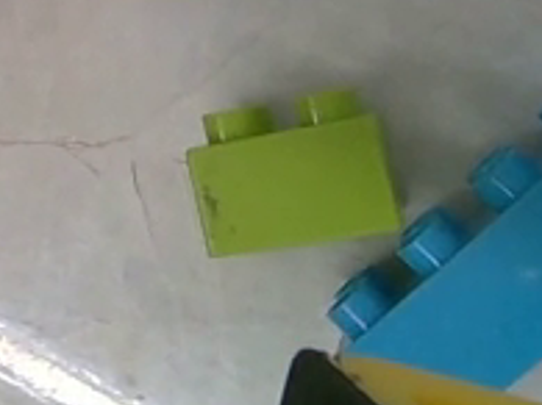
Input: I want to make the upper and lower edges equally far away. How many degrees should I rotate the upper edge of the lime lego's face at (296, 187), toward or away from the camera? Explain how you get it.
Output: Normal (right, down, forward): x=-0.12, y=0.10, z=-0.99
Result: turn it 5° away from the camera
